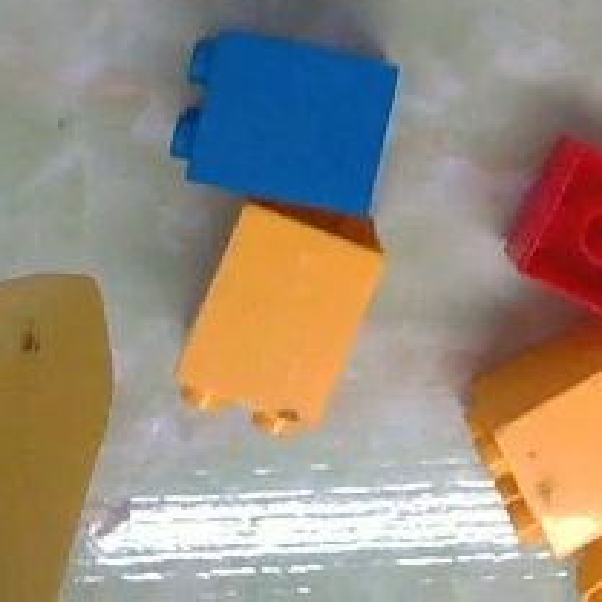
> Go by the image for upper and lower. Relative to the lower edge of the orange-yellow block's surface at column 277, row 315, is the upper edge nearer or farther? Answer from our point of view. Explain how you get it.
Normal (right, down, forward): [0.01, 0.25, -0.97]
Result: nearer
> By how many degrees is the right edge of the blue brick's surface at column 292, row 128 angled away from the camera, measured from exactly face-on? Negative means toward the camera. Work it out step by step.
Normal (right, down, forward): [0.03, 0.23, -0.97]
Result: 1
